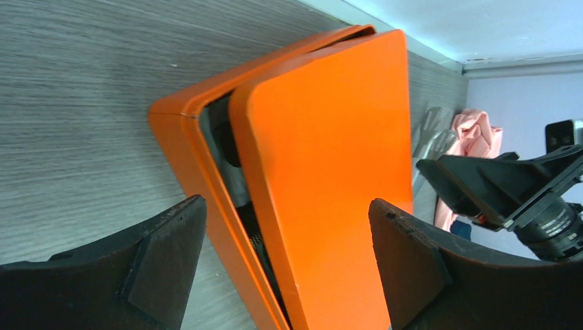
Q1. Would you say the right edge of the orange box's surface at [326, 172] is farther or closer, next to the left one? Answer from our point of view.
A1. farther

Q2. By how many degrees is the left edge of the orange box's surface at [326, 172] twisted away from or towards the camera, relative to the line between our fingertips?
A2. 47° towards

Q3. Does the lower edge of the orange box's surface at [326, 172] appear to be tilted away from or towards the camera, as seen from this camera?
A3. away

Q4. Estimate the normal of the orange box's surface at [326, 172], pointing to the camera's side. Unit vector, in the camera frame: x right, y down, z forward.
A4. (0.73, 0.13, -0.67)

